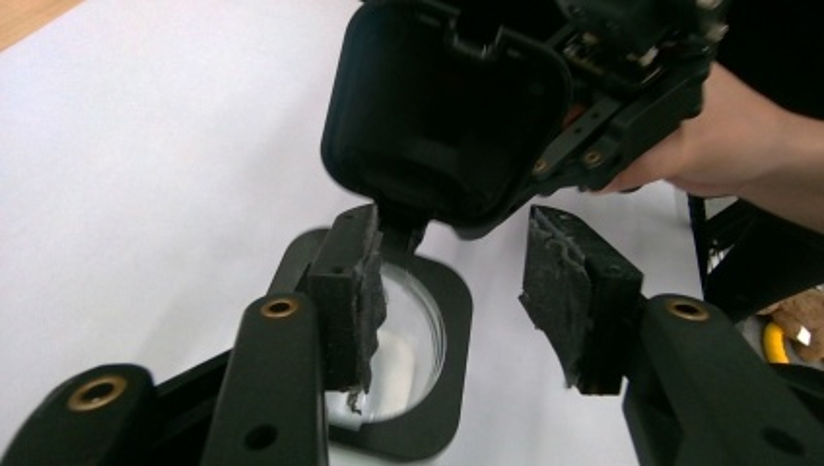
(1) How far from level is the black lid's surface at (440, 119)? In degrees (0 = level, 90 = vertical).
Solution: 72 degrees
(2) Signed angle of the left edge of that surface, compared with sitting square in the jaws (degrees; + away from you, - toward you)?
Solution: 6
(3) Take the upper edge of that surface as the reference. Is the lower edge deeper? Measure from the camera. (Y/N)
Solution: Y
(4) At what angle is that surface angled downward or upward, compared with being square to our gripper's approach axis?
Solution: 18 degrees down
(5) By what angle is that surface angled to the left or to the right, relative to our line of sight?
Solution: 3 degrees left
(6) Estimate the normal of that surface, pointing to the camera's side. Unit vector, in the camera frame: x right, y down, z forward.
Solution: (-0.11, 0.58, -0.80)
